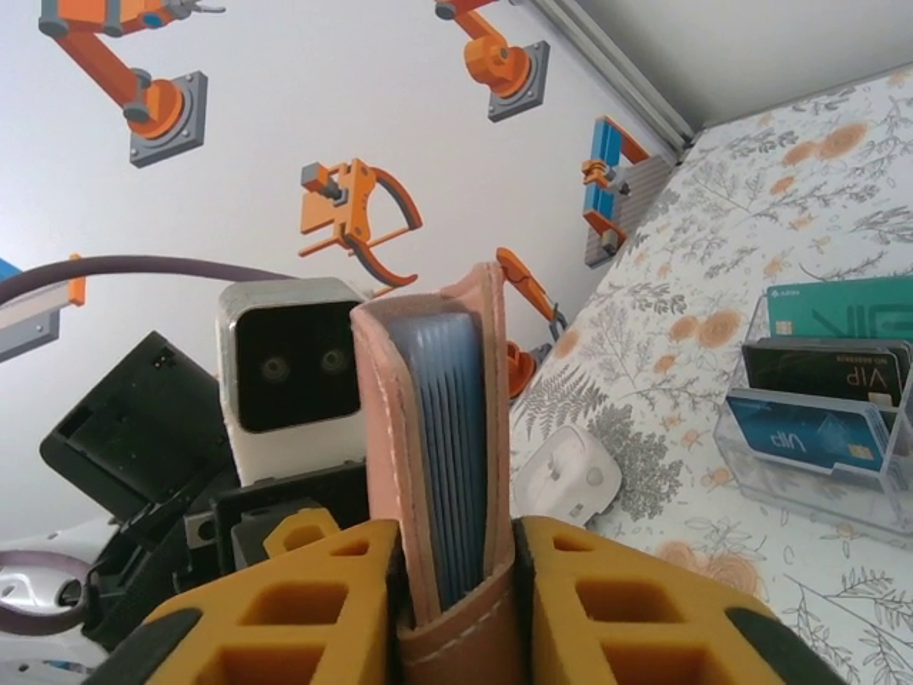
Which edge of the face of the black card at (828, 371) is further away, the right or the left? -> the left edge
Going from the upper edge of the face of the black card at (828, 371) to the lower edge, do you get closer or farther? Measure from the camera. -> farther
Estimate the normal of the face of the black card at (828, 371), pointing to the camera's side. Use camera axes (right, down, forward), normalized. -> (-0.91, 0.22, -0.36)
